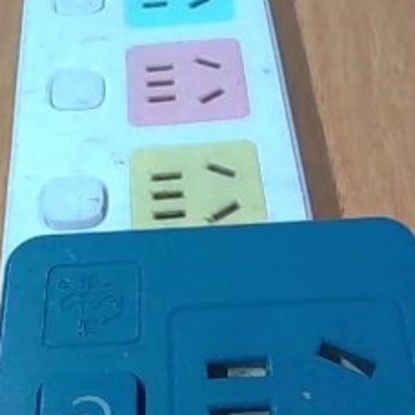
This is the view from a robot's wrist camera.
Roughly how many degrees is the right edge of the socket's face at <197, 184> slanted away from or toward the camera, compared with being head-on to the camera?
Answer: 3 degrees toward
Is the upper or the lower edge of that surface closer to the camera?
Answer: lower
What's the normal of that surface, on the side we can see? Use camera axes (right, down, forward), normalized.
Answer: x=-0.03, y=-0.62, z=-0.78
